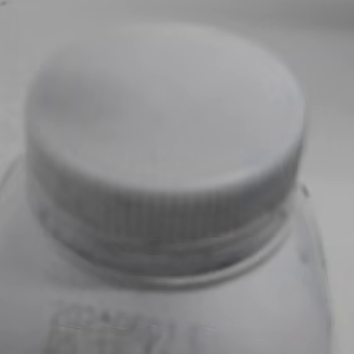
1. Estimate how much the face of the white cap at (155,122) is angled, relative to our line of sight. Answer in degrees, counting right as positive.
7
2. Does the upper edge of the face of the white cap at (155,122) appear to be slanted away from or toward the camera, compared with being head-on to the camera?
away from the camera
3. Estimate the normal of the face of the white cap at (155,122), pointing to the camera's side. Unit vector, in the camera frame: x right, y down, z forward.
x=0.11, y=-0.65, z=-0.75
